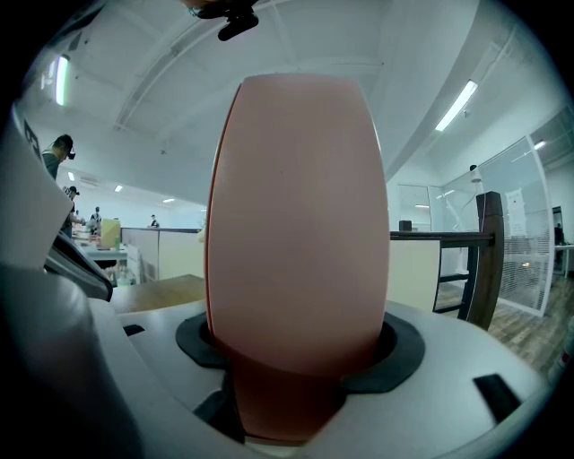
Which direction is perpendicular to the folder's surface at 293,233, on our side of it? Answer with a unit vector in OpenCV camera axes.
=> [-0.04, -0.07, -1.00]
